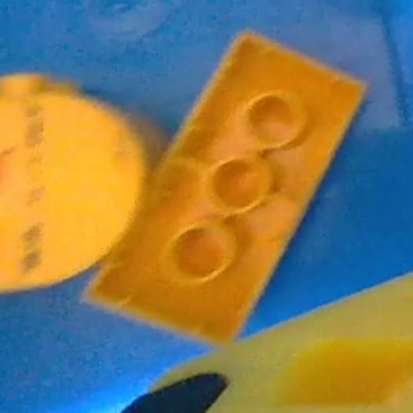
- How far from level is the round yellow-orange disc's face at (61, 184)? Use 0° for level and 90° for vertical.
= 0°
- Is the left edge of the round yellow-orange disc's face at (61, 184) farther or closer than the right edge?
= farther
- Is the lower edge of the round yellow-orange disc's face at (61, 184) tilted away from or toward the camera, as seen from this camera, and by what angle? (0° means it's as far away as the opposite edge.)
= 0°
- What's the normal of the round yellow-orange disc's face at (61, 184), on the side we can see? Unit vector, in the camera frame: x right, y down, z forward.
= (-0.17, 0.04, -0.98)
